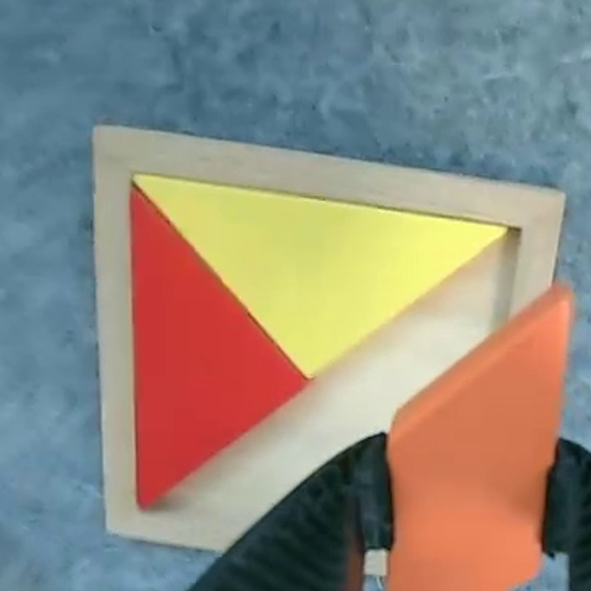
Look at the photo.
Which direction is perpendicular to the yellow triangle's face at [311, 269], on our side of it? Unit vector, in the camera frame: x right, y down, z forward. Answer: [-0.29, 0.26, -0.92]
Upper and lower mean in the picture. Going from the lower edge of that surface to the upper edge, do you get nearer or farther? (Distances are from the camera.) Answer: nearer
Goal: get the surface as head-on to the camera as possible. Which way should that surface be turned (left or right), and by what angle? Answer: turn it 16° right
